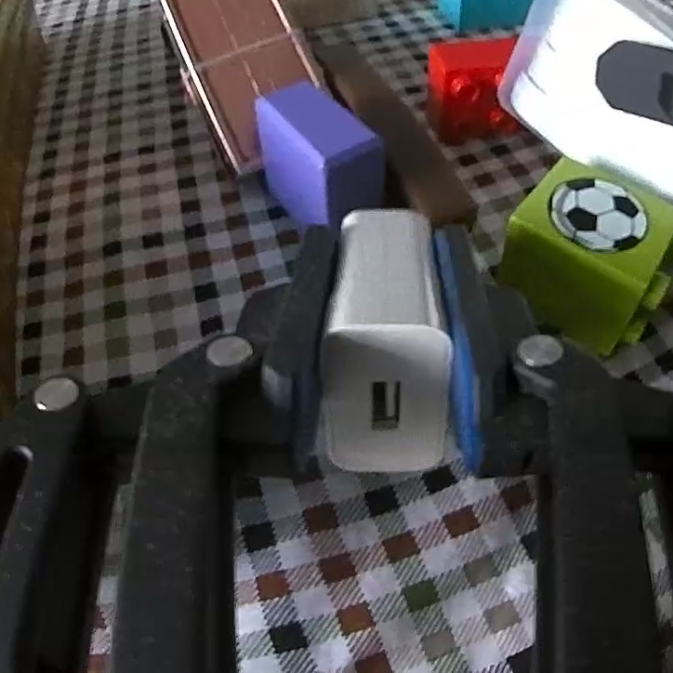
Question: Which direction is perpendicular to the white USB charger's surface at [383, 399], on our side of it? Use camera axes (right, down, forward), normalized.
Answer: x=-0.08, y=0.58, z=-0.81

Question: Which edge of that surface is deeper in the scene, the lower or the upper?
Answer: The lower edge.

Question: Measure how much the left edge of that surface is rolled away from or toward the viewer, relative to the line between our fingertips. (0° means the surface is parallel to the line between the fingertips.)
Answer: 1 degree away from the viewer.

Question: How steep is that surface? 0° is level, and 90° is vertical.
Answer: 68 degrees.

